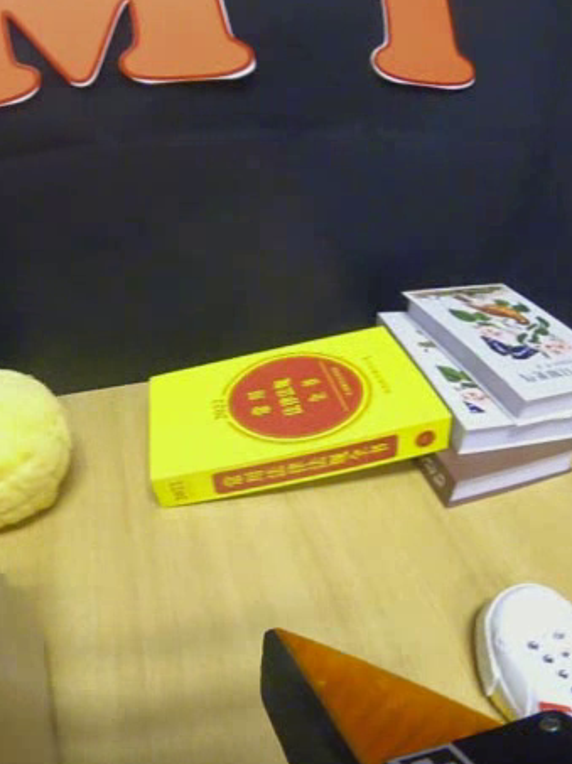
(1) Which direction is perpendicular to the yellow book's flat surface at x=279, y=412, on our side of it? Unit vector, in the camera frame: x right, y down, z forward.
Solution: [-0.13, -0.79, -0.60]
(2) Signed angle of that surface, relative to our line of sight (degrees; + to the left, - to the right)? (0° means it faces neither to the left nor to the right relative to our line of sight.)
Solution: 12
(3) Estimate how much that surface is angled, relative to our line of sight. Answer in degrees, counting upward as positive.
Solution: 49
